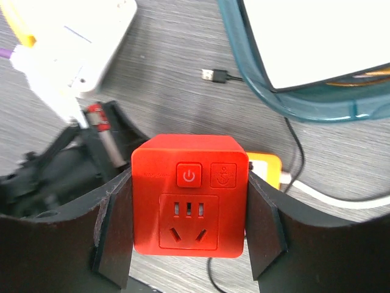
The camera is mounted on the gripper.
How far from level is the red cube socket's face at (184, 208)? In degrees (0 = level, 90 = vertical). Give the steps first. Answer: Normal (right, down, forward): x=-0.05, y=-0.01, z=-1.00
Up: x=-0.26, y=0.03, z=-0.97
Result: 12 degrees
